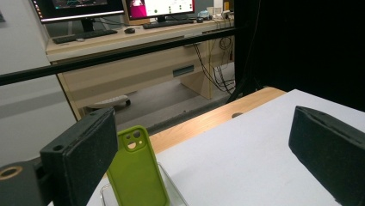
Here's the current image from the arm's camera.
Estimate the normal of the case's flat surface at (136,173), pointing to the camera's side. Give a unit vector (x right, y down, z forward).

x=0.40, y=-0.03, z=-0.91

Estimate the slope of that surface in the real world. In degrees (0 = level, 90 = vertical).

65°

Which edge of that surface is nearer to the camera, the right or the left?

the left edge

